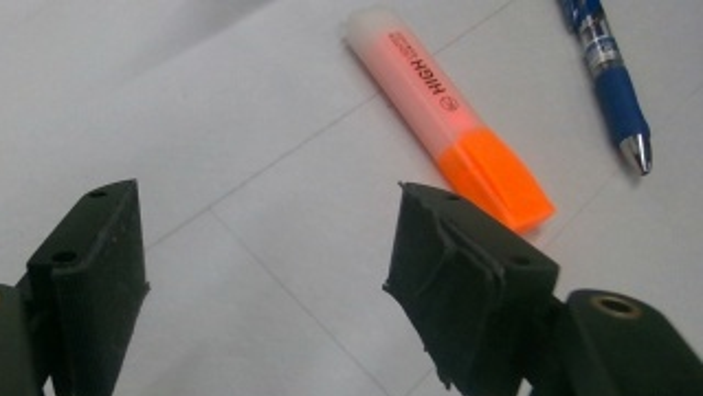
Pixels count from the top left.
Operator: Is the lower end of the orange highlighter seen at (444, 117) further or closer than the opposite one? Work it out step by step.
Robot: Ends: lower (532, 227); upper (356, 10)
Axis, upper to lower (right, down, forward): [0.50, 0.78, -0.39]
Result: closer
